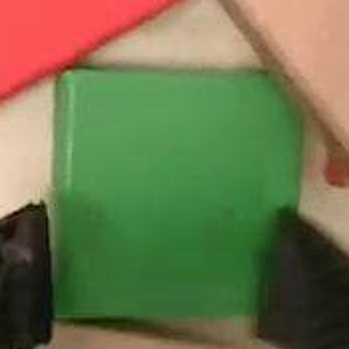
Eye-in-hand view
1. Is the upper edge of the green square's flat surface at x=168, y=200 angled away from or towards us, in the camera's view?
towards
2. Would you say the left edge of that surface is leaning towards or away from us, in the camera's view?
towards
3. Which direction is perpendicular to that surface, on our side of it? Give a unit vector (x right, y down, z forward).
x=0.24, y=0.18, z=-0.95
